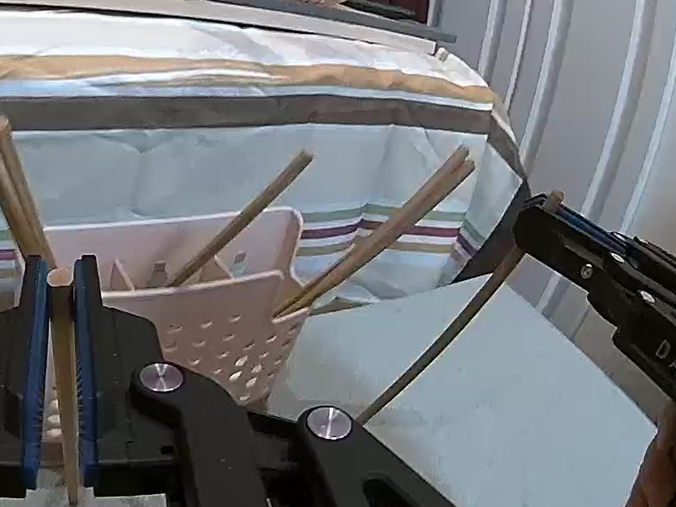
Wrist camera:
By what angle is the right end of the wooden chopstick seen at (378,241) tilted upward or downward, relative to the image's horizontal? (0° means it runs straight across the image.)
Up by 40 deg
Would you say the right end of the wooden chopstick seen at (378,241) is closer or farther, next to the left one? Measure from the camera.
Closer
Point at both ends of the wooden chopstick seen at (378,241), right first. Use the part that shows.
(472,155) and (276,318)
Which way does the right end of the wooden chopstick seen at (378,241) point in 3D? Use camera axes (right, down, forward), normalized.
x=0.77, y=-0.59, z=-0.26
